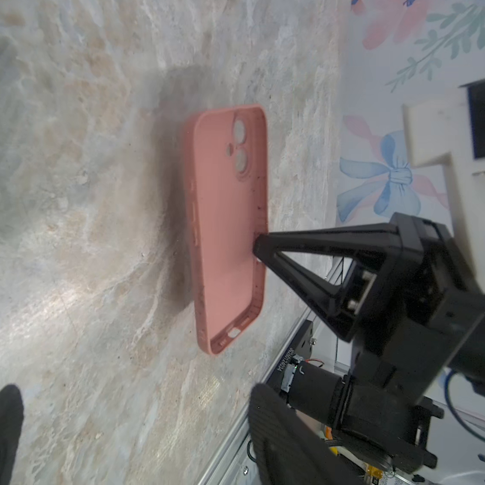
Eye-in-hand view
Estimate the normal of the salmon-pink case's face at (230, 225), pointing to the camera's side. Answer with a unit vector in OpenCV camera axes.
x=0.87, y=0.17, z=-0.46

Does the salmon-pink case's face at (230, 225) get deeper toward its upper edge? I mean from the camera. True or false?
false

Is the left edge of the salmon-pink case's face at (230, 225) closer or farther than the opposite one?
closer

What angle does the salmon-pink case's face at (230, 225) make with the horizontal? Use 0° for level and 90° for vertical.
2 deg

